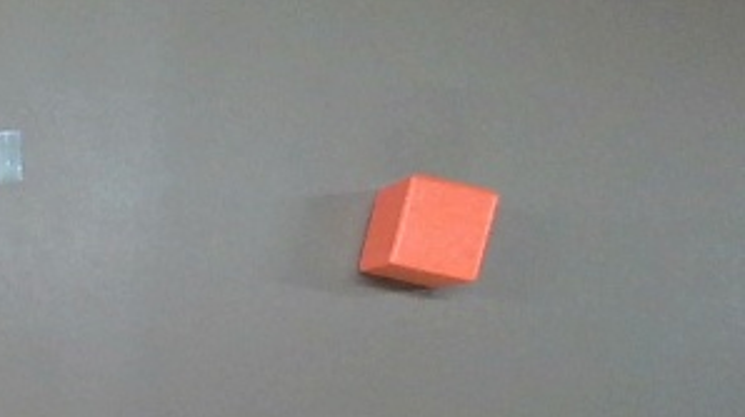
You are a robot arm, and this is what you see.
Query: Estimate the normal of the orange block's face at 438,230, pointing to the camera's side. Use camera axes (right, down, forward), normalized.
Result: x=0.30, y=-0.10, z=-0.95
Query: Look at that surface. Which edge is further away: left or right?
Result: Right.
